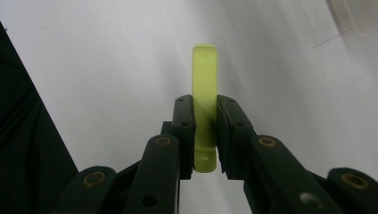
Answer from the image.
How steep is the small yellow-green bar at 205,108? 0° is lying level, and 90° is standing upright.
4°
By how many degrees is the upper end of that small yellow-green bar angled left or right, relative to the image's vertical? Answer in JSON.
{"direction": "left", "degrees": 1}
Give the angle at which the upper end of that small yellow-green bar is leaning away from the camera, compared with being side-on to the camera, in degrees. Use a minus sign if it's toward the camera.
-10
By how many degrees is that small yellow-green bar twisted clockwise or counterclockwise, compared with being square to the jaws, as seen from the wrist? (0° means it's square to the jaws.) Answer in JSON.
{"direction": "counterclockwise", "degrees": 2}
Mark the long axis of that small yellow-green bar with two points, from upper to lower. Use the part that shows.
203,44 and 206,172
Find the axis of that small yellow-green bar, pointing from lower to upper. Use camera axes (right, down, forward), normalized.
(-0.03, -0.99, -0.15)
